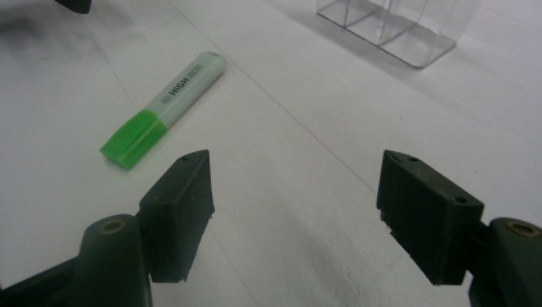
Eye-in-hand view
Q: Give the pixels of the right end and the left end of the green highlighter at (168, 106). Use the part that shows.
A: (221, 54) and (112, 161)
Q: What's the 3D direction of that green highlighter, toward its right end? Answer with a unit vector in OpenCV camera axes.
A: x=0.47, y=-0.73, z=0.50
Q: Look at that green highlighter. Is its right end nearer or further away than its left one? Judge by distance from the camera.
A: Further away.
